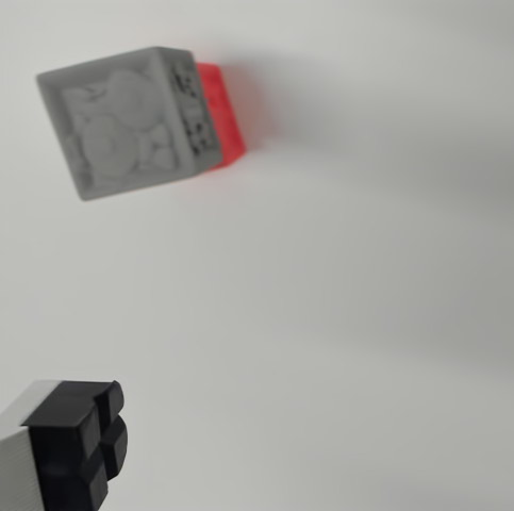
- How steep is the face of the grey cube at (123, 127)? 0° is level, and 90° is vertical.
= 1°
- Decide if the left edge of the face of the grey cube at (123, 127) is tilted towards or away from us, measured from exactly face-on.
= Away
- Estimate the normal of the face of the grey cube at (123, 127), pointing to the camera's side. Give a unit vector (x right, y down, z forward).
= x=-0.19, y=0.29, z=-0.94
